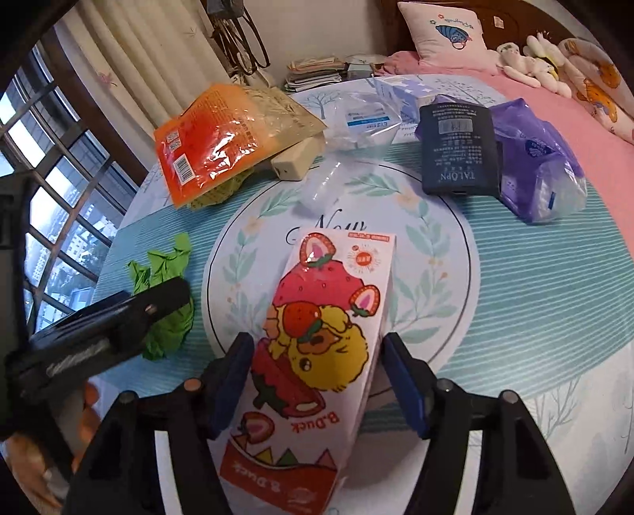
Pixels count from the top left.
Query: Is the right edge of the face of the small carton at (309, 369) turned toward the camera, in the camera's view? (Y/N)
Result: Y
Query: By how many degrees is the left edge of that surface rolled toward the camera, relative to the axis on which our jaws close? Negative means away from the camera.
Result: -11
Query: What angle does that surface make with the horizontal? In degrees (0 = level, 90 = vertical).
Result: 5 degrees
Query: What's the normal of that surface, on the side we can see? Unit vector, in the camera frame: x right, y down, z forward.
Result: x=-0.19, y=-0.49, z=-0.85
